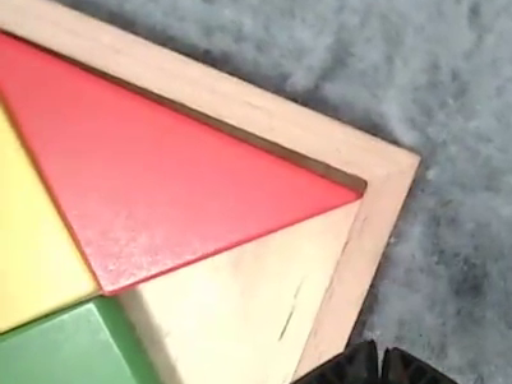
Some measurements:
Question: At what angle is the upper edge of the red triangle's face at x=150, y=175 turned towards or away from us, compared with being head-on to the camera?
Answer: 0°

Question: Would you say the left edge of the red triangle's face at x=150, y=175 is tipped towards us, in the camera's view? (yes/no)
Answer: no

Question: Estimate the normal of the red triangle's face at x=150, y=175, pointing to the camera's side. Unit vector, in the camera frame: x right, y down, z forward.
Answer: (-0.23, 0.02, -0.97)

